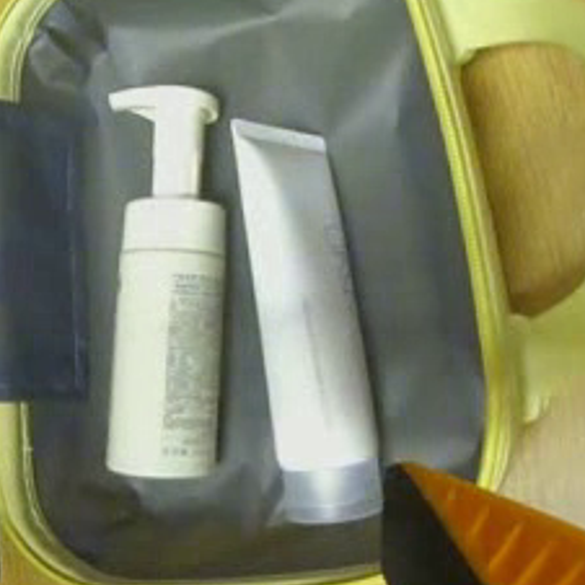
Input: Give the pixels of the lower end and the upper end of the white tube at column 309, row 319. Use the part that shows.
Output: column 336, row 522 and column 275, row 116
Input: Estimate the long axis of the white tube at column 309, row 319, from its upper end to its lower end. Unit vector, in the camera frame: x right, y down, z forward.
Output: x=0.14, y=0.98, z=-0.12
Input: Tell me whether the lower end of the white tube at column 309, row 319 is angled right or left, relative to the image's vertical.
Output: Right.
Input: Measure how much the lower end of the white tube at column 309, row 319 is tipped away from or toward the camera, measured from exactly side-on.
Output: Toward the camera by 5 degrees.
